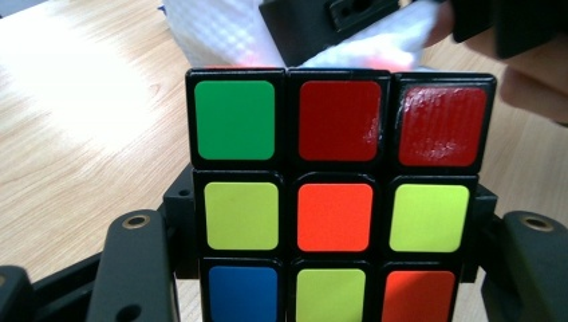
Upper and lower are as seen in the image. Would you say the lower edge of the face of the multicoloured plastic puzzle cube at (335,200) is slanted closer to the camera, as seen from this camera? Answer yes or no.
No.
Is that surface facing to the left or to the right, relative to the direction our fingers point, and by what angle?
To the left by 2 degrees.
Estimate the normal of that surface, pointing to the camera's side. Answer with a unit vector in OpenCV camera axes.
x=-0.03, y=0.21, z=-0.98
